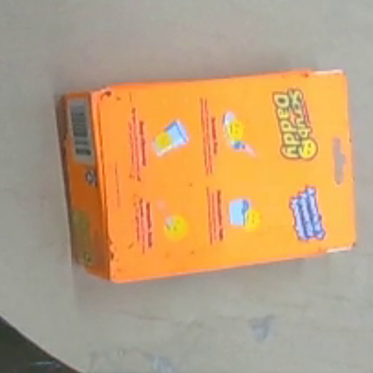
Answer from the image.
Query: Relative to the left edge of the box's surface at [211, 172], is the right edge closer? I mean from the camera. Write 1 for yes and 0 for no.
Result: 0
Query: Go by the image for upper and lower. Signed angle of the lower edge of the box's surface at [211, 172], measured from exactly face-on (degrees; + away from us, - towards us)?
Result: 3
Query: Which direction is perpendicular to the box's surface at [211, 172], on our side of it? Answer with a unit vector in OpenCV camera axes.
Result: [0.56, 0.06, -0.82]
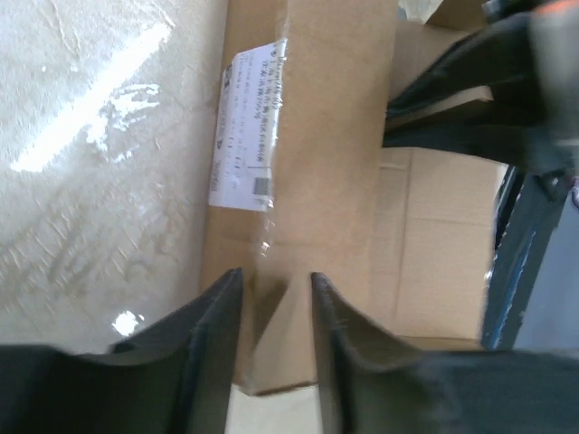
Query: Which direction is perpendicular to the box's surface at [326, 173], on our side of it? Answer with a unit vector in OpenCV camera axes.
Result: [0.58, 0.05, -0.82]
